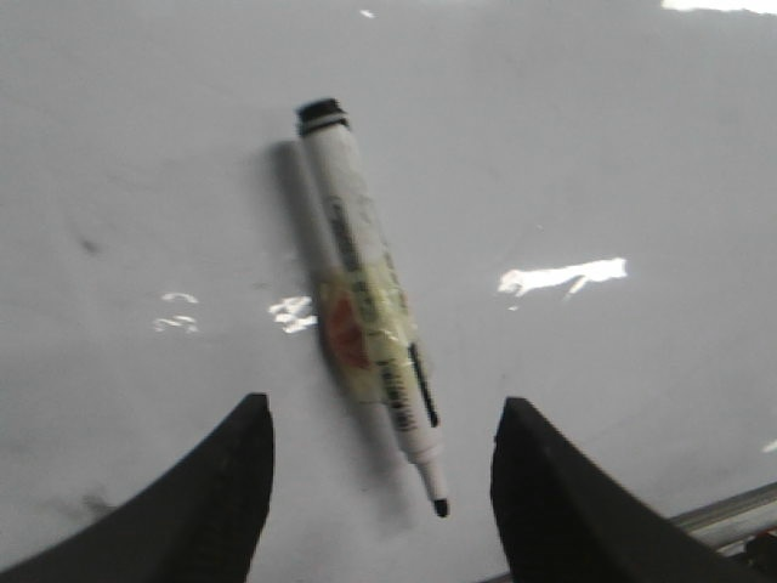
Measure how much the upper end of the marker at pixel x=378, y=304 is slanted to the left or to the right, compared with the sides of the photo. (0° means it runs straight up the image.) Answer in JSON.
{"direction": "left", "degrees": 17}
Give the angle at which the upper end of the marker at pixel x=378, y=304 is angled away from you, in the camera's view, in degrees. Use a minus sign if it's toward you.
-10
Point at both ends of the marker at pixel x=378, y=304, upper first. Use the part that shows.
x=317, y=101 and x=442, y=516
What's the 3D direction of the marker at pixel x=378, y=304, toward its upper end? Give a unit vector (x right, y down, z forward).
[-0.28, -0.95, -0.15]
